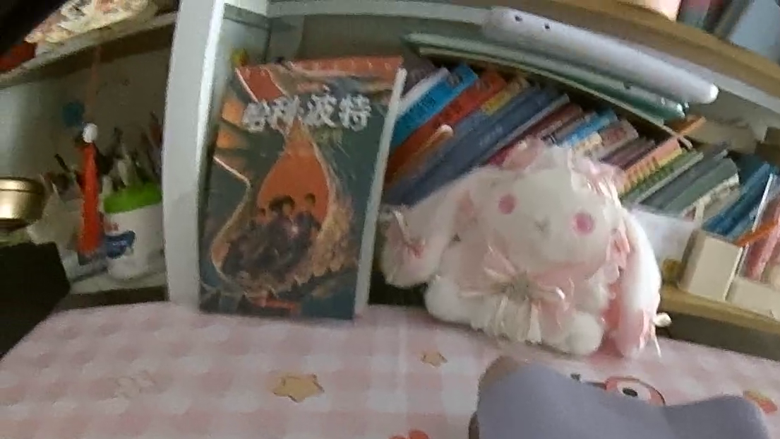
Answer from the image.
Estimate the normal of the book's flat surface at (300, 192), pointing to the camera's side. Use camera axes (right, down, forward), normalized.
(-0.29, -0.05, -0.96)
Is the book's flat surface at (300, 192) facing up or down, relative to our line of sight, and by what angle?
6° up
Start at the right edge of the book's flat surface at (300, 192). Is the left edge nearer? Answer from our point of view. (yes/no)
no
